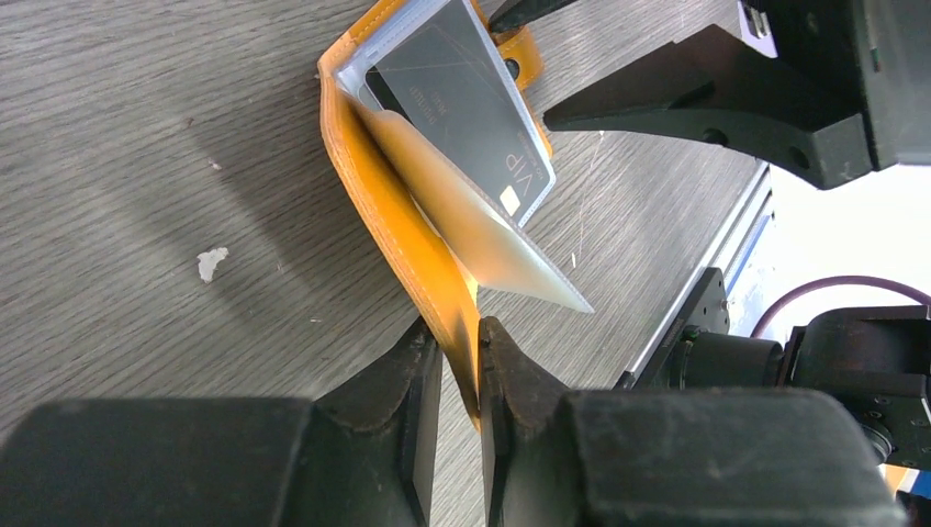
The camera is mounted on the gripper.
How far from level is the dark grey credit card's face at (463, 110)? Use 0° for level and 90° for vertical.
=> 3°
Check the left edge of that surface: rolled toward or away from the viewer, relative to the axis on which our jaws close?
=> toward the viewer
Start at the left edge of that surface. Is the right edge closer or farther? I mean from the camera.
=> farther
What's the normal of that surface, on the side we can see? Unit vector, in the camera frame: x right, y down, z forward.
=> [0.68, 0.09, -0.73]
